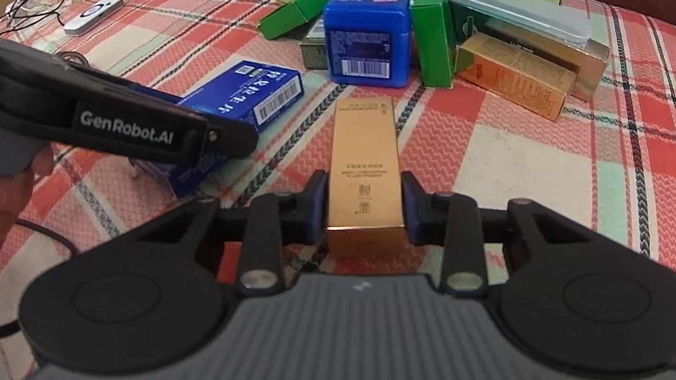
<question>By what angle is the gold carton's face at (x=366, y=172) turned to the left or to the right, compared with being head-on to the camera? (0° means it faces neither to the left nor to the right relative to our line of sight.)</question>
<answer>3° left</answer>
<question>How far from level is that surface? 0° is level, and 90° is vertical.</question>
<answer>1°</answer>
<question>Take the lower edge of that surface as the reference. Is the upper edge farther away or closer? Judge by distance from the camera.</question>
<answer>Farther away</answer>
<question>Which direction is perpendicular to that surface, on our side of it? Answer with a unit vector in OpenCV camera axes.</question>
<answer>x=-0.10, y=-0.58, z=-0.80</answer>
